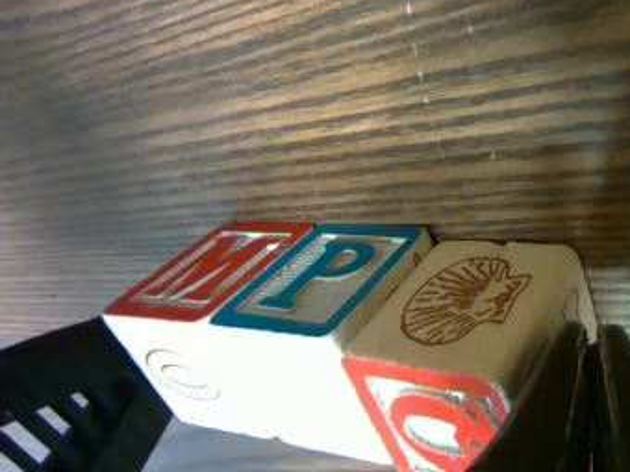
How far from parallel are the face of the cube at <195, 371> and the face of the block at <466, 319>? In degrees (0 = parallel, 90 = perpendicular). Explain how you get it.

Normal (right, down, forward): [-0.60, 0.58, -0.56]
Other normal: [-0.37, -0.81, -0.45]
Result: 90 degrees

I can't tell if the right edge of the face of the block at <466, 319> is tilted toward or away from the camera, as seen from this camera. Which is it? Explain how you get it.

Normal (right, down, forward): [-0.37, -0.81, -0.45]
Result: toward

